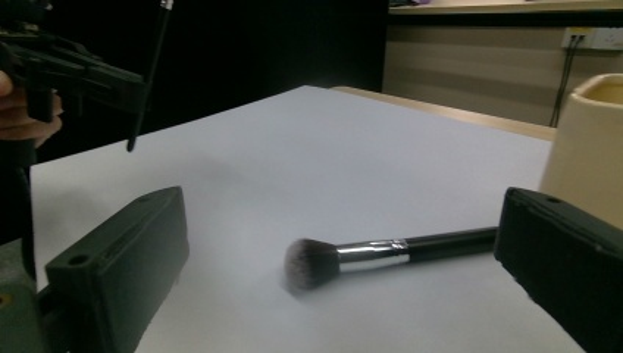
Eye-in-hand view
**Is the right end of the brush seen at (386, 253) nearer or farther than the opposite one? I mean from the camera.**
Farther

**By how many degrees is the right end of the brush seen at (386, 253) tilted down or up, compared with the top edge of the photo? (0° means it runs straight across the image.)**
Up by 8°

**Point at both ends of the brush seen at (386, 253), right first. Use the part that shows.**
(500, 237) and (285, 267)

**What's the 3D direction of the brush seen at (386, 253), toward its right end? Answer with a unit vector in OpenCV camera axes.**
x=0.99, y=-0.10, z=0.12

